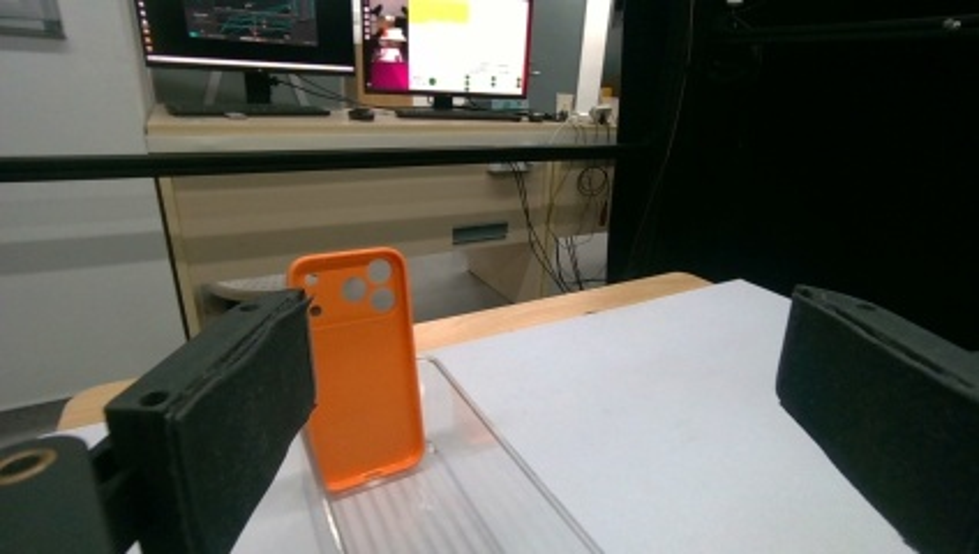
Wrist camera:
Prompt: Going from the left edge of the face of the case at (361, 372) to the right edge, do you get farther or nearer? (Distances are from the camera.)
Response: Farther

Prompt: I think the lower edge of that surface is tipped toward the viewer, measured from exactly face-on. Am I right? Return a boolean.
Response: False

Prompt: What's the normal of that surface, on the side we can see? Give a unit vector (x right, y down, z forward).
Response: (0.47, 0.10, -0.88)

